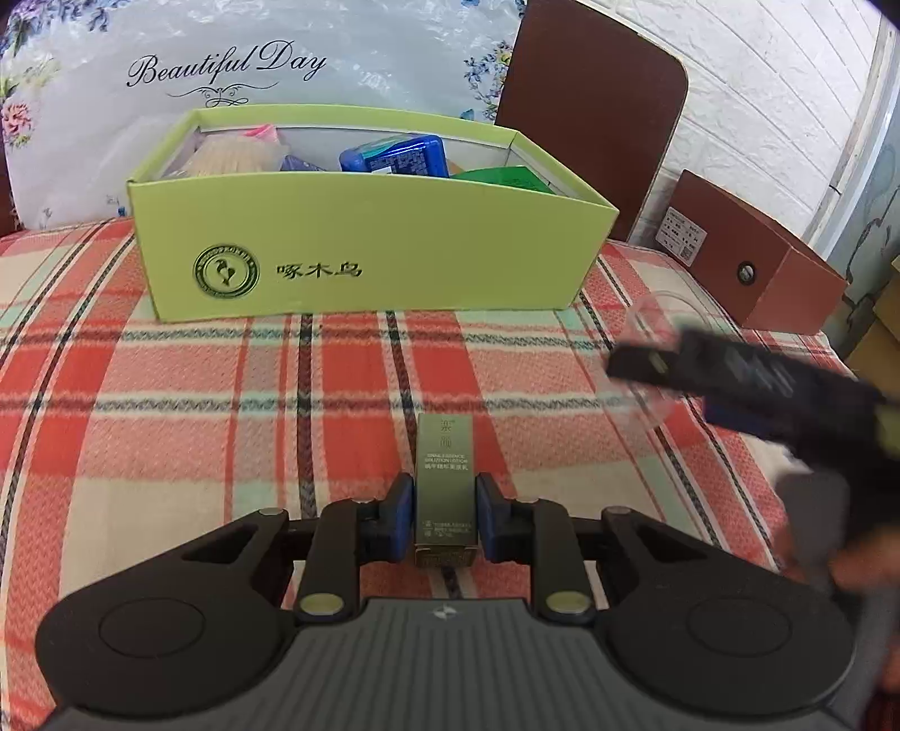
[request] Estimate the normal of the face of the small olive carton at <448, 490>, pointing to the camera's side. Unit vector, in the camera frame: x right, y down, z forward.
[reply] [0.04, -0.75, -0.66]
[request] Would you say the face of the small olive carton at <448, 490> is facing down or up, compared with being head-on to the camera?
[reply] Up
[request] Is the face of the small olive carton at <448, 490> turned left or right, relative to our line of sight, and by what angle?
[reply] Right by 3°
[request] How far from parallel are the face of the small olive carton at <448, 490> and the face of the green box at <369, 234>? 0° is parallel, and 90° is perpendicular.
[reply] 81°
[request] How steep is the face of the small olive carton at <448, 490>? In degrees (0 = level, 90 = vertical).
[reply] 12°
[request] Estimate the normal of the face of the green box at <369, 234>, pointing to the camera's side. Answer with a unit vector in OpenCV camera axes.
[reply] [0.29, 0.75, -0.60]
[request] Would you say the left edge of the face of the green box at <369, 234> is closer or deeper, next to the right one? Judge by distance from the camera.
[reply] Closer
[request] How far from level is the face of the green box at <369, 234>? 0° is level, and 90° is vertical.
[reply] 88°
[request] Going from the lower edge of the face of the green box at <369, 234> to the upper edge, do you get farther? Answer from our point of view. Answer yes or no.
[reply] No
